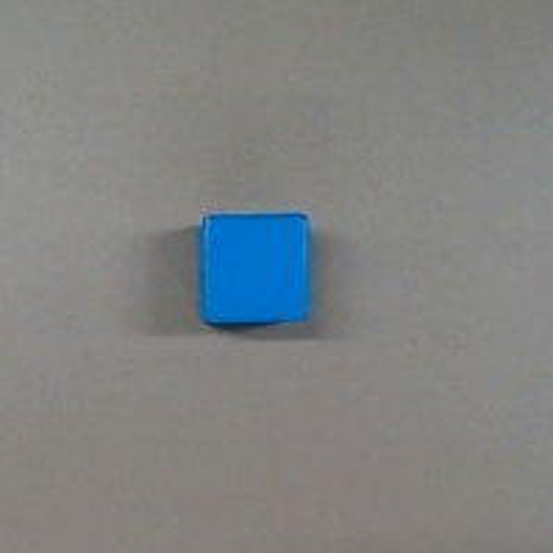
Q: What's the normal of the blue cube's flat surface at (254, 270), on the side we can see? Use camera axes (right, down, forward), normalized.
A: [0.10, -0.04, -0.99]
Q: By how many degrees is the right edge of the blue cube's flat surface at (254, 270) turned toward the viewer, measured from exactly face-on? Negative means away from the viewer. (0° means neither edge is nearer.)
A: -4
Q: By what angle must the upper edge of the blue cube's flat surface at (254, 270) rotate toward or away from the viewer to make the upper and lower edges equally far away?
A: Turn it toward the viewer by 3°.
